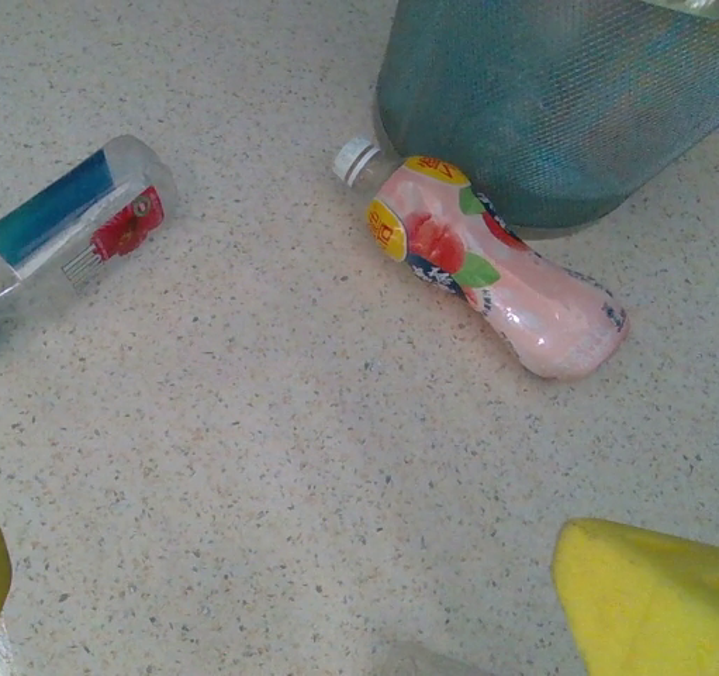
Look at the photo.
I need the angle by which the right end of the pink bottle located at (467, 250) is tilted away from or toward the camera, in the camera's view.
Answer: 0°
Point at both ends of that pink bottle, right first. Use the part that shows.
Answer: (599, 366) and (345, 144)
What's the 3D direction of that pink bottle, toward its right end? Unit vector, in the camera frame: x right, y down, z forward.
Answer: x=0.73, y=0.68, z=-0.03
